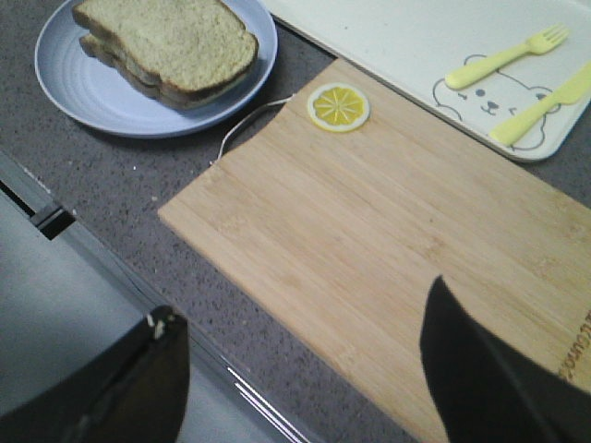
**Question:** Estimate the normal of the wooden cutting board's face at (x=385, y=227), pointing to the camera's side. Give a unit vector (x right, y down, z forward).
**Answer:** [0.04, -0.45, -0.89]

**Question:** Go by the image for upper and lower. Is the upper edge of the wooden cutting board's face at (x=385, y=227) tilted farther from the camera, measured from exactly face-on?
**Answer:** Yes.

